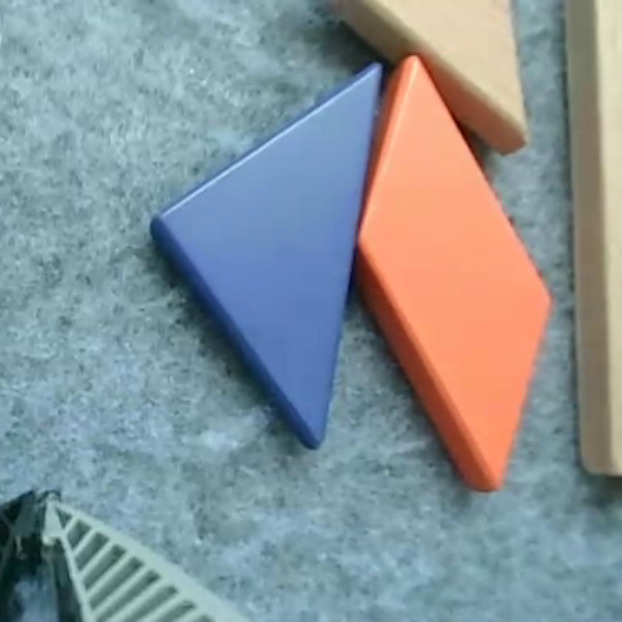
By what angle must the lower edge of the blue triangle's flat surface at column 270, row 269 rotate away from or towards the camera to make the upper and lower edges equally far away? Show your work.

Normal (right, down, forward): x=0.36, y=-0.10, z=-0.93
Result: turn it 9 deg away from the camera

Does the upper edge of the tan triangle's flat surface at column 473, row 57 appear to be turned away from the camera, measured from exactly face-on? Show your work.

Normal (right, down, forward): x=0.37, y=-0.13, z=-0.92
Result: yes

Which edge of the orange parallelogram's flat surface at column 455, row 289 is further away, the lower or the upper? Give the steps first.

Normal (right, down, forward): x=0.35, y=-0.14, z=-0.93
Result: upper

